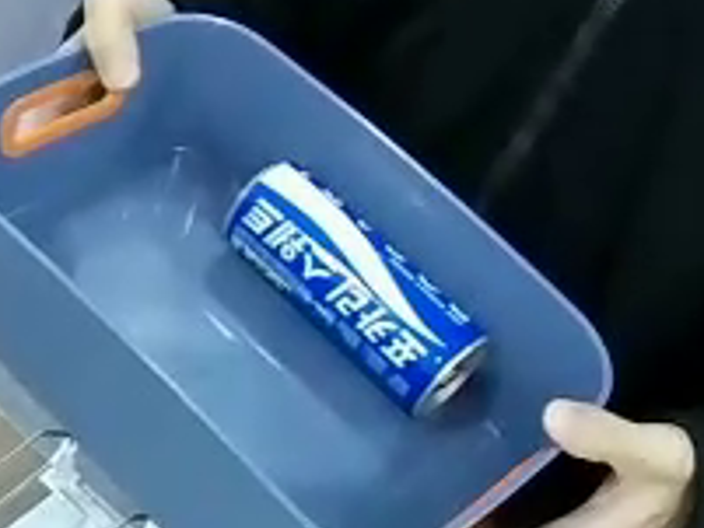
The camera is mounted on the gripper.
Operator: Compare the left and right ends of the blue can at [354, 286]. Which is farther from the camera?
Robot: the left end
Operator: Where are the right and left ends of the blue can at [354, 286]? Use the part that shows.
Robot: [457, 389] and [248, 186]
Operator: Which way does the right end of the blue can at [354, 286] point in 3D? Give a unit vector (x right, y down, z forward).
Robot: [0.70, 0.67, -0.25]
